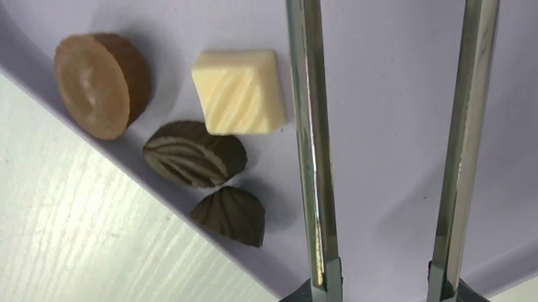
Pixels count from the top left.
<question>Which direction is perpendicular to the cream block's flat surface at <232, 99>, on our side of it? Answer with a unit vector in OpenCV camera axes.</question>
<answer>(-0.30, 0.39, -0.87)</answer>
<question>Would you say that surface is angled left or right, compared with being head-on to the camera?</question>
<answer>left</answer>
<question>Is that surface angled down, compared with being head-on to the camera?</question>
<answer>yes</answer>
